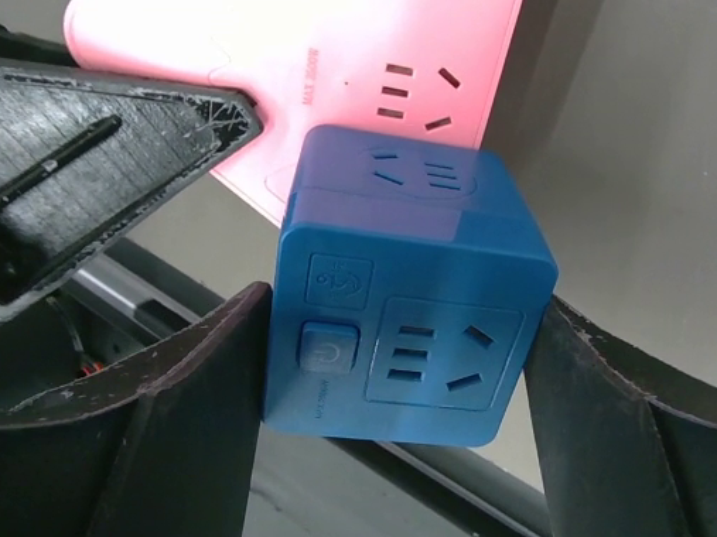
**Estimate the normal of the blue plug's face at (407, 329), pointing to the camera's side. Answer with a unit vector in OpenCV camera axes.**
(-0.02, 0.45, -0.89)

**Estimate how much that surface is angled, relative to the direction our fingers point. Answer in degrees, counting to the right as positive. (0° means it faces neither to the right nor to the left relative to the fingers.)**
4

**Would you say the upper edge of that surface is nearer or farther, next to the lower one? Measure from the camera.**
nearer

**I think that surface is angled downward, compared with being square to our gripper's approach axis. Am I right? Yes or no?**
no

